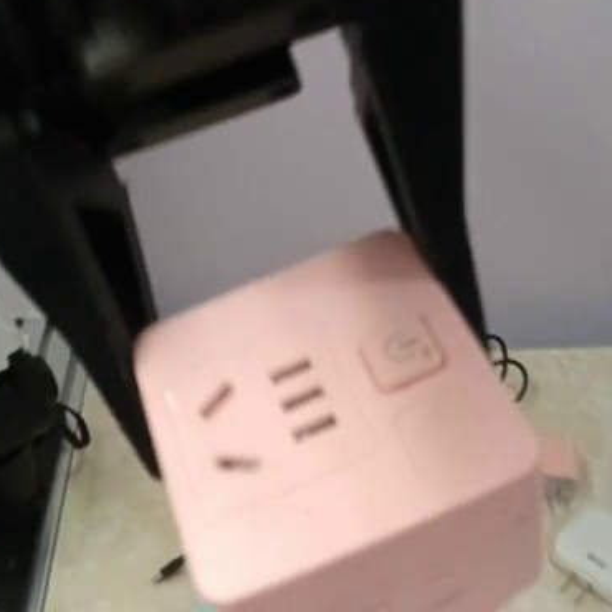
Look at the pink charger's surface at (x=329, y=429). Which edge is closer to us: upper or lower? Lower
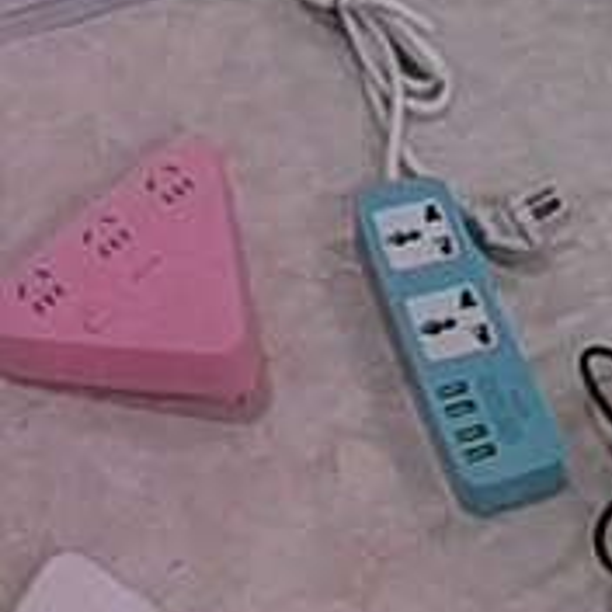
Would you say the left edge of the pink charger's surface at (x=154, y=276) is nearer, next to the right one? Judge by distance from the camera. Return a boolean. False
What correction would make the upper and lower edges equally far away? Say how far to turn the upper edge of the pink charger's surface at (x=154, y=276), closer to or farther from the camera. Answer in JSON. {"turn": "closer", "degrees": 42}
